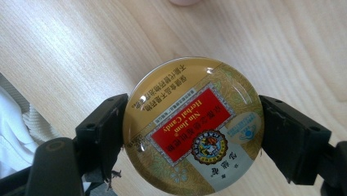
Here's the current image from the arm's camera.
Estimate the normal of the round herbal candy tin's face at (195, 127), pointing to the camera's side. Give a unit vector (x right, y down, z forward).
[0.04, 0.10, -0.99]
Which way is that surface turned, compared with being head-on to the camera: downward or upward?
downward
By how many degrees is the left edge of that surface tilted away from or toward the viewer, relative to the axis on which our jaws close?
2° toward the viewer
